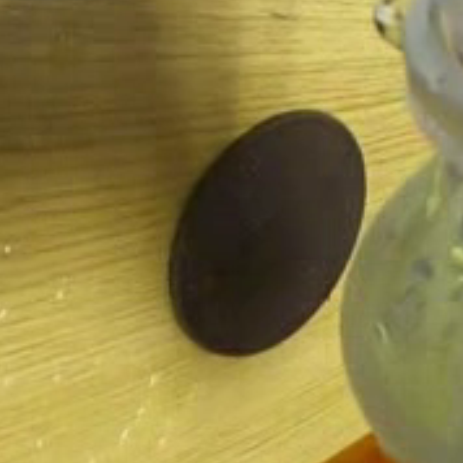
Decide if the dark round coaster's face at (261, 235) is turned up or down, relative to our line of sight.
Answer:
Down.
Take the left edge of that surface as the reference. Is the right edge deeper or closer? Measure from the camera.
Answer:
Deeper.
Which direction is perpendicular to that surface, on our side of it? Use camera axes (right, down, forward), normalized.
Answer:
x=0.69, y=0.36, z=-0.63
